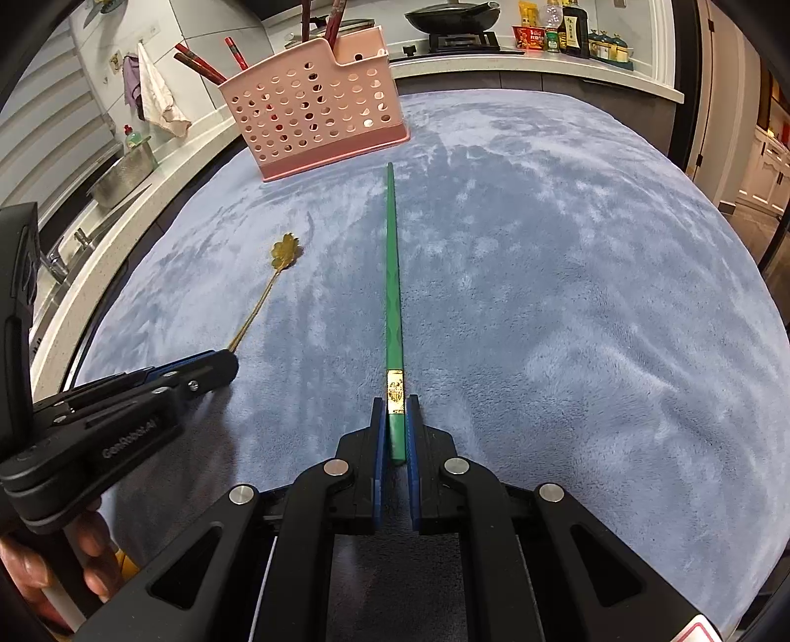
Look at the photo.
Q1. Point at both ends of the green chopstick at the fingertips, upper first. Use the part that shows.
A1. x=390, y=162 and x=397, y=464

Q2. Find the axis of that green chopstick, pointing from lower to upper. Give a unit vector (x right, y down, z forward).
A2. x=-0.02, y=-0.79, z=0.61

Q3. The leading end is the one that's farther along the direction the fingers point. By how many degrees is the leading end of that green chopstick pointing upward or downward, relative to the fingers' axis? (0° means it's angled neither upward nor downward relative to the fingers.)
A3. 40° upward

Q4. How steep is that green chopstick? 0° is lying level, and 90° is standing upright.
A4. 1°

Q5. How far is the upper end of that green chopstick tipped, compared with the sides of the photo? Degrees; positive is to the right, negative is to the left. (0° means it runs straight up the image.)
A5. -1

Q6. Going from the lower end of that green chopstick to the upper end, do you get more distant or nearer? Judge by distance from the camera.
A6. more distant

